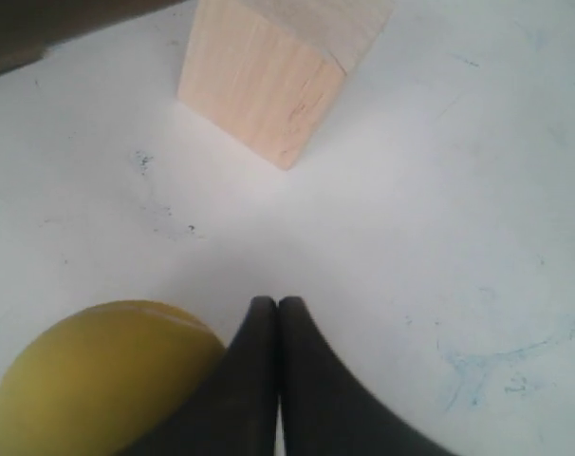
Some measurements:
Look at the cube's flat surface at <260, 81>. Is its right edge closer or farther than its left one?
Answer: Closer
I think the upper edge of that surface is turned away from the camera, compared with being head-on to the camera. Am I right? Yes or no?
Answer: No
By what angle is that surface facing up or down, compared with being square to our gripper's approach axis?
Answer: 27 degrees down
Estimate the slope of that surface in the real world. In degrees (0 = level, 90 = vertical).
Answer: 90 degrees
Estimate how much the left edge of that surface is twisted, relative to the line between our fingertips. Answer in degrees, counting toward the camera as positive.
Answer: -27
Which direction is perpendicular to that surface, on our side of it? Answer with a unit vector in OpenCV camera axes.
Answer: x=-0.43, y=0.68, z=-0.60
